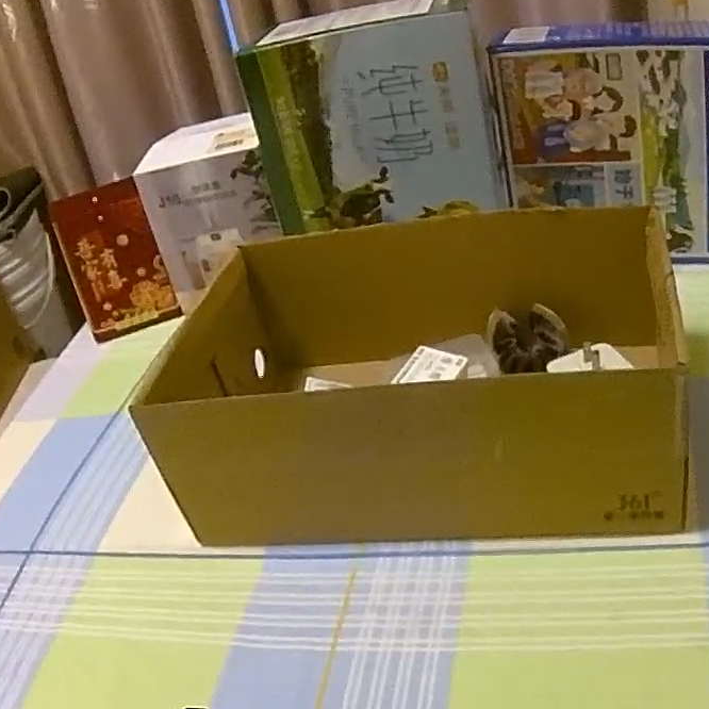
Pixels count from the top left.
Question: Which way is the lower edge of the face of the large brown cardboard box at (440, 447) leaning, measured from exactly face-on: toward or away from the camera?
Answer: away

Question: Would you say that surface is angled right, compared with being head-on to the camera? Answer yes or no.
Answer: no

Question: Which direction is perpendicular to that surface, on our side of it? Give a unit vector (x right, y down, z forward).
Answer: x=-0.20, y=0.59, z=-0.78

